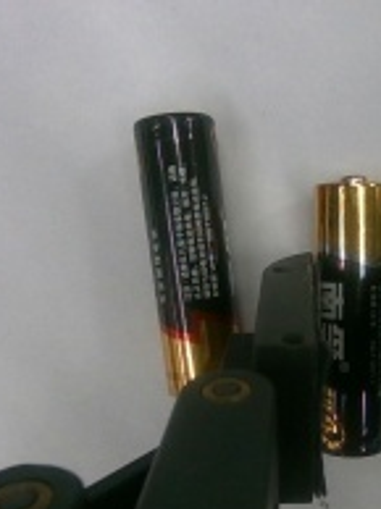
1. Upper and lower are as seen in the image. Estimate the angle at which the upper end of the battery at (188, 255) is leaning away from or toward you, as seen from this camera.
1° toward
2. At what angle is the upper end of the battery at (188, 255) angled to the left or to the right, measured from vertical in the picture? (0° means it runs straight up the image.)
6° left
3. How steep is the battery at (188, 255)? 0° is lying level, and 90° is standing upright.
1°
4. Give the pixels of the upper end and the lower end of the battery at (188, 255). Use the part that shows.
(173, 113) and (203, 389)
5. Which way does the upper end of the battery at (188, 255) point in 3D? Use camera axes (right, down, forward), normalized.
[-0.10, -1.00, -0.02]
